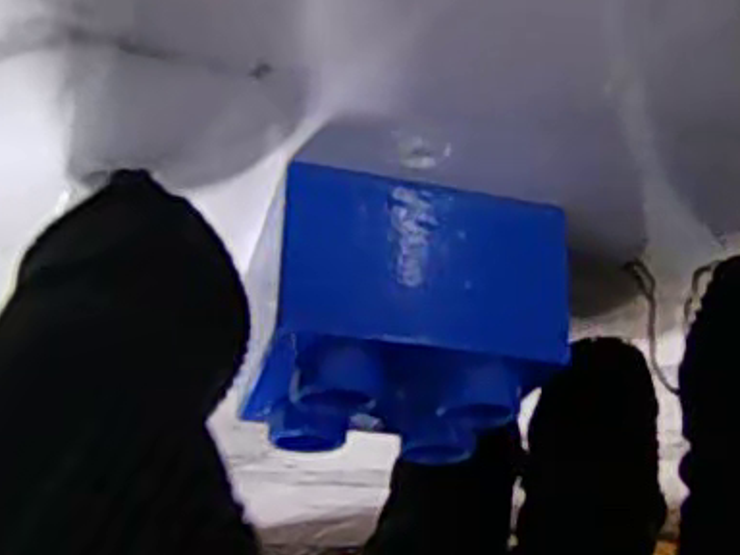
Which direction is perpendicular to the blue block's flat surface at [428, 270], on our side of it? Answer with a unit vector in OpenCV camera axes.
(0.24, -0.38, -0.89)
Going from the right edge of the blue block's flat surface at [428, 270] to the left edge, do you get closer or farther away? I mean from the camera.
closer
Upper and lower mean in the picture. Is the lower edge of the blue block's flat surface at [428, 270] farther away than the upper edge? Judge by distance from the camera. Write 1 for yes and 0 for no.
0
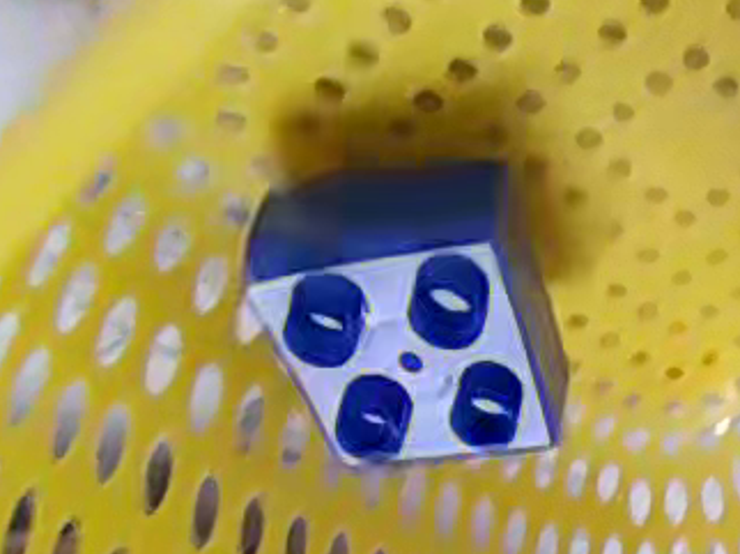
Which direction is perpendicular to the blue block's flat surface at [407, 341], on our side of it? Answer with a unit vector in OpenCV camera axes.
(-0.11, 0.56, -0.82)
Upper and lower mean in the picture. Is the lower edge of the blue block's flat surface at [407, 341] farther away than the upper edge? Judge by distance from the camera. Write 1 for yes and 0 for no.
1
